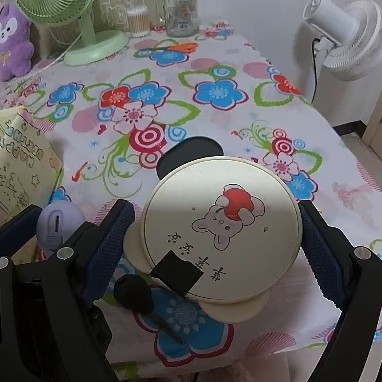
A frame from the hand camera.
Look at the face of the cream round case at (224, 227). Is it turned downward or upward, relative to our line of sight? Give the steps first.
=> Normal (right, down, forward): x=-0.10, y=-0.47, z=-0.88
Result: up
